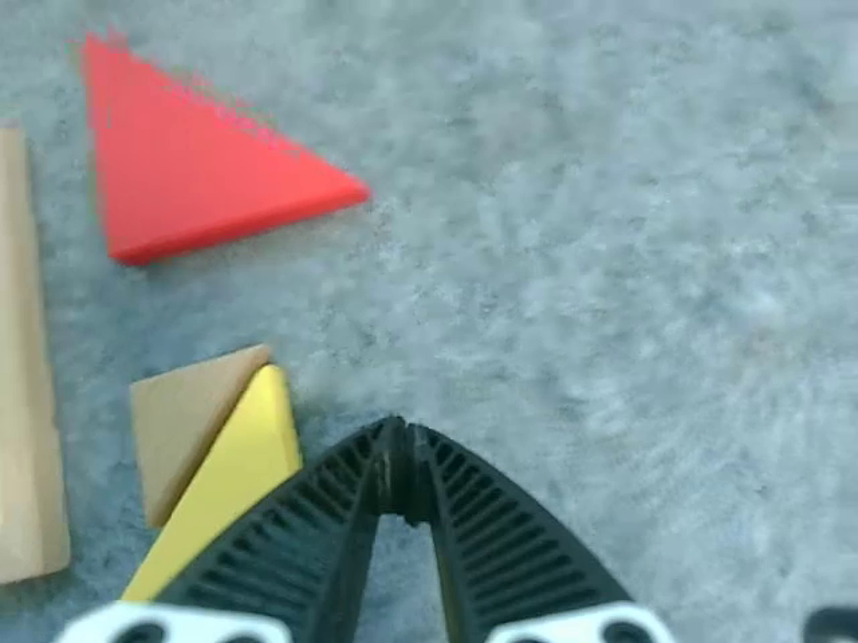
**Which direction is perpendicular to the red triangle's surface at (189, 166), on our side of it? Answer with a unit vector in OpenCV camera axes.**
(-0.17, -0.19, -0.97)

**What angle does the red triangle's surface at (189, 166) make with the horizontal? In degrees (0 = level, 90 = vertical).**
1 degree

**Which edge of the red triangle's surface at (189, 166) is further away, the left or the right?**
left

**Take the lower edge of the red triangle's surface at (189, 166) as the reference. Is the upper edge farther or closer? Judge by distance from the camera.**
farther

